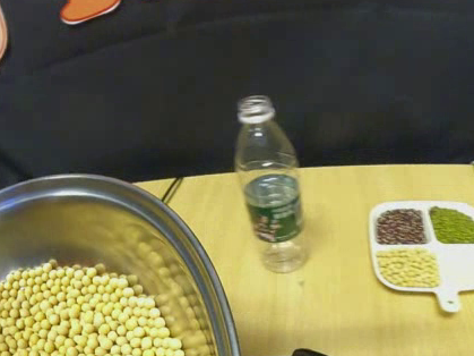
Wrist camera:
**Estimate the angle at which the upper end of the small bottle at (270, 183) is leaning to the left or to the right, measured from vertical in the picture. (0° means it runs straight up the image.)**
11° left

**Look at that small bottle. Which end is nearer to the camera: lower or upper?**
upper

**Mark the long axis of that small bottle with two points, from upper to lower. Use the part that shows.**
(252, 96) and (287, 271)

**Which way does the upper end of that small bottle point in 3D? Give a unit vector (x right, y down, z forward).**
[-0.20, -0.90, -0.40]

